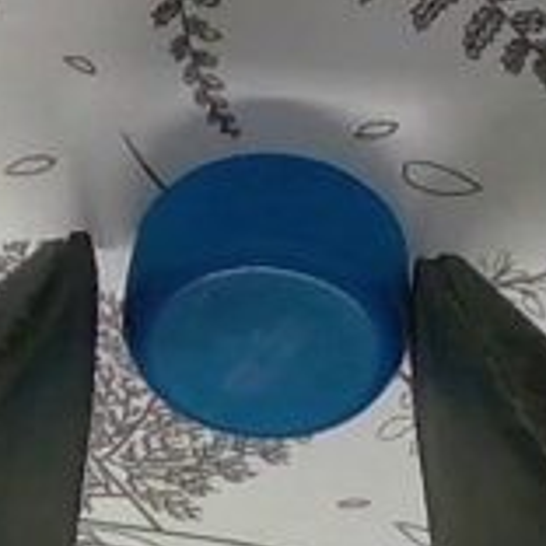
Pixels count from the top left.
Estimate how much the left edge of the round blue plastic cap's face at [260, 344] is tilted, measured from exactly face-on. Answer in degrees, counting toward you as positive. -4
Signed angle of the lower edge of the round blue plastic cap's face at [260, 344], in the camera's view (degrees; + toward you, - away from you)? -42
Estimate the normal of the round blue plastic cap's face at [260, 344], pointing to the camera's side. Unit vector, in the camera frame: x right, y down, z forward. [-0.04, 0.63, -0.77]
